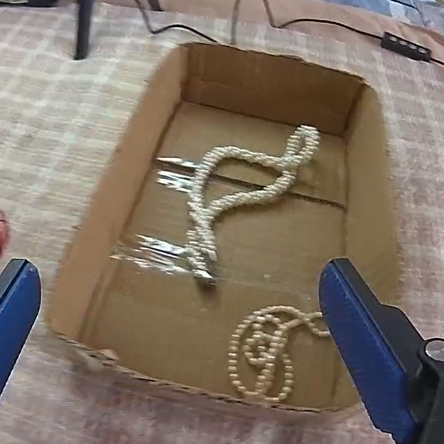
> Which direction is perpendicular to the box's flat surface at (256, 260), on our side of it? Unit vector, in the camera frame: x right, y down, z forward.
(0.12, -0.56, -0.82)
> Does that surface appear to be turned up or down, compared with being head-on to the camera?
Up
